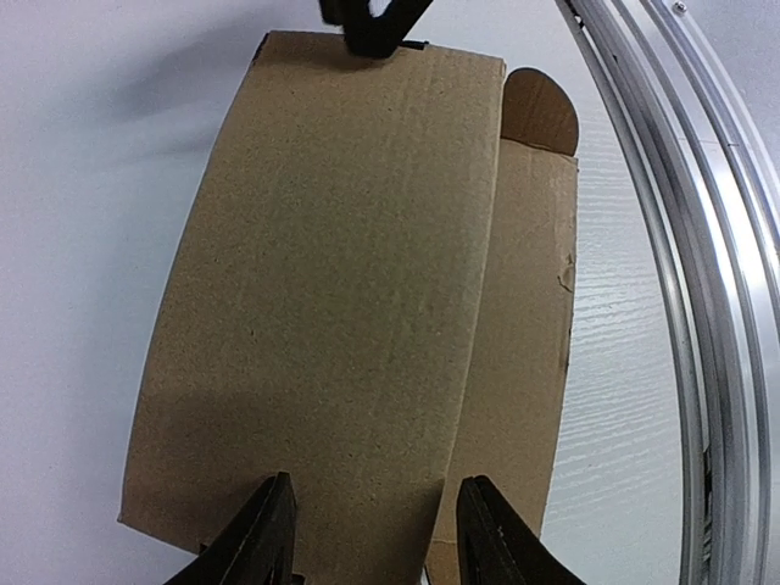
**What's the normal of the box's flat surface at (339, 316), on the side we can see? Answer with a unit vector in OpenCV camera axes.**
(0.01, -0.24, -0.97)

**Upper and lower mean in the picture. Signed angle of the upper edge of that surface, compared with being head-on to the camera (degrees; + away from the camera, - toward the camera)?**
11

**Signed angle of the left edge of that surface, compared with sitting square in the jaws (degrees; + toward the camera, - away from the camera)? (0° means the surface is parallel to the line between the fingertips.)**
-1

